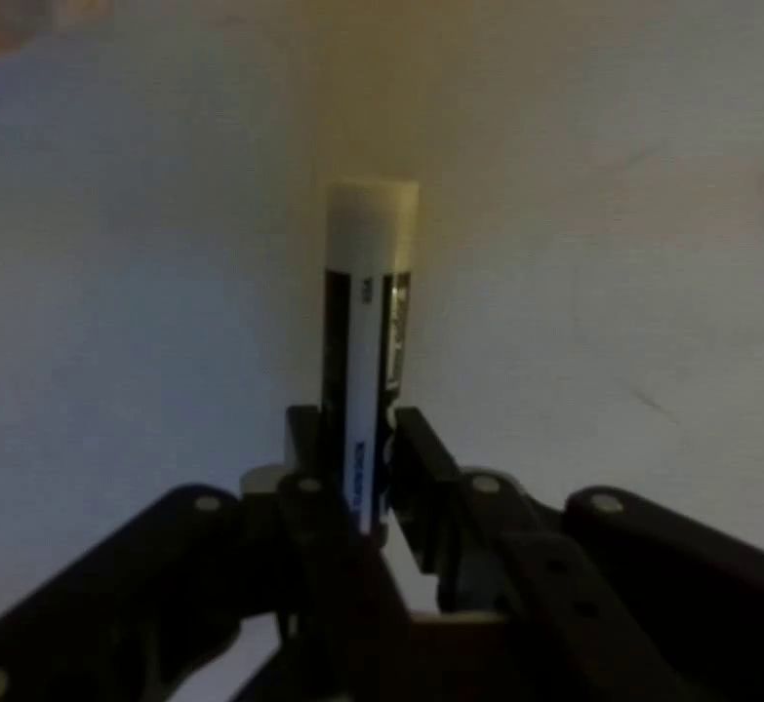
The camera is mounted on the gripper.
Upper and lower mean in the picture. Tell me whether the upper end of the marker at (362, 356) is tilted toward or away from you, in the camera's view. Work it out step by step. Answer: Ends: upper (374, 179); lower (351, 531)
Axis, lower to upper (right, down, forward): x=0.07, y=-0.97, z=-0.23
Result: Toward me.
